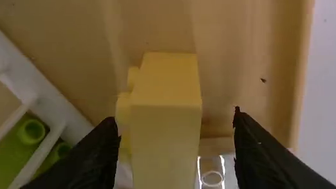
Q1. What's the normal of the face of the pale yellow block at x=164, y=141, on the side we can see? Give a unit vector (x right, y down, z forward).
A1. [-0.08, 0.57, -0.82]

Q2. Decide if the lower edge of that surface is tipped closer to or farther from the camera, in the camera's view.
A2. farther

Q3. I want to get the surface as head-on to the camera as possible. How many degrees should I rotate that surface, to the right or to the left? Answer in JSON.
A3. {"turn": "right", "degrees": 7}

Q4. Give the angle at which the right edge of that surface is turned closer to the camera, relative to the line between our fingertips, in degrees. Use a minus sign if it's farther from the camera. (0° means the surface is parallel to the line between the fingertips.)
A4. 3

